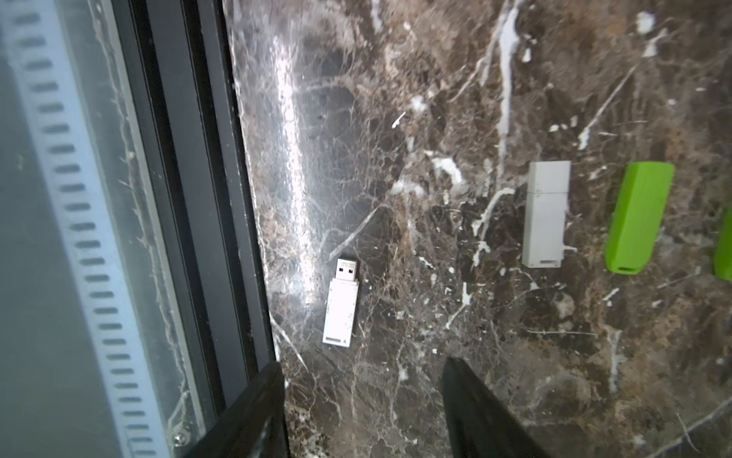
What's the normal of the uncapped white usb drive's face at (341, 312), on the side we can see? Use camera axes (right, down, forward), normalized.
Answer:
[-0.02, 0.18, -0.98]
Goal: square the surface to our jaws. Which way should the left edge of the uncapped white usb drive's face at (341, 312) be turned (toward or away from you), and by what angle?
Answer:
turn it 1° toward me
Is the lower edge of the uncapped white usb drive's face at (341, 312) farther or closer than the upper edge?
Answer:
farther
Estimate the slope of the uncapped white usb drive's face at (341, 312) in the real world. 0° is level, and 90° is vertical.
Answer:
2°
